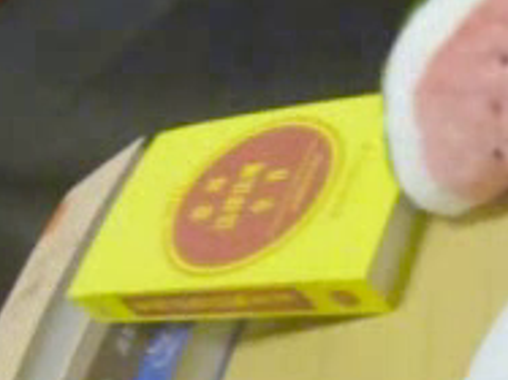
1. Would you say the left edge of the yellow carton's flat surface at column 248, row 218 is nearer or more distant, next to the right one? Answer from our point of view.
more distant
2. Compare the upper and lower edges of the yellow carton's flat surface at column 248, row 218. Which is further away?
the upper edge
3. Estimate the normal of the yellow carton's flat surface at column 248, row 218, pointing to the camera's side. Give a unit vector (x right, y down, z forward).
[-0.54, -0.61, -0.59]
